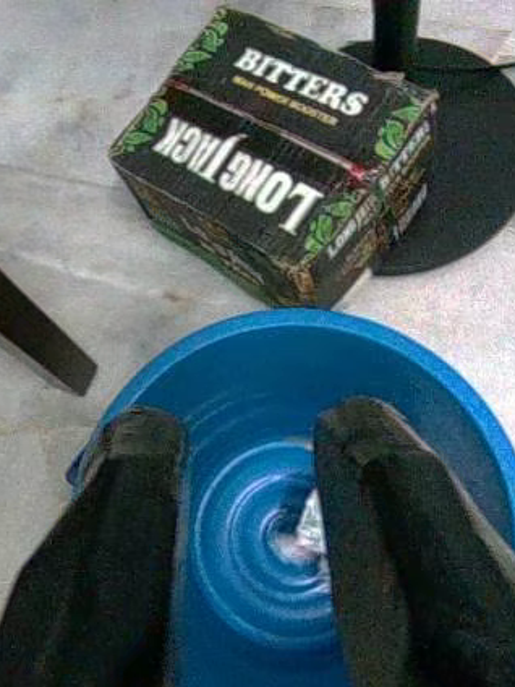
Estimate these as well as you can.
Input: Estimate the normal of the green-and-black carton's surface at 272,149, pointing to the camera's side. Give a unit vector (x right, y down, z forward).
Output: x=-0.20, y=-0.27, z=-0.94
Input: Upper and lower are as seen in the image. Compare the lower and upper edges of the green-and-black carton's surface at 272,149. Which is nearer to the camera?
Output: lower
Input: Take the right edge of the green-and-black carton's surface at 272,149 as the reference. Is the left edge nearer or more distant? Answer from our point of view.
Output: more distant
